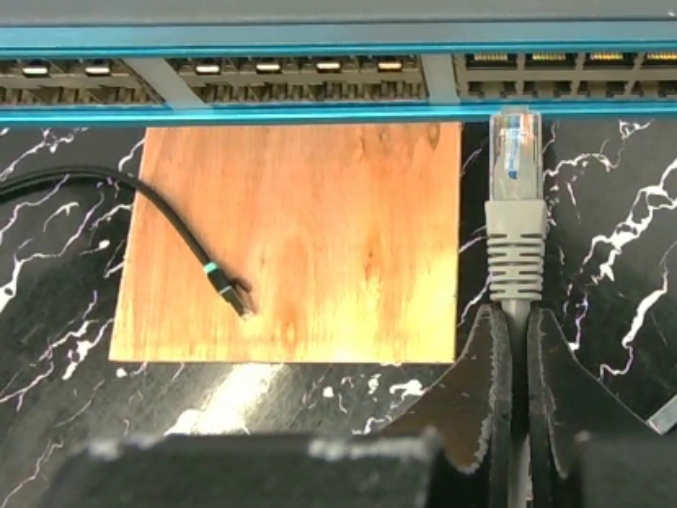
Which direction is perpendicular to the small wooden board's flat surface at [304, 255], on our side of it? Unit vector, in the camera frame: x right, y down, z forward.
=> x=-0.21, y=-0.22, z=-0.95
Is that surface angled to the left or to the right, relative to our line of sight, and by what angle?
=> left by 15°
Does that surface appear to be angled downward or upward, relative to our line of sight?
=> up
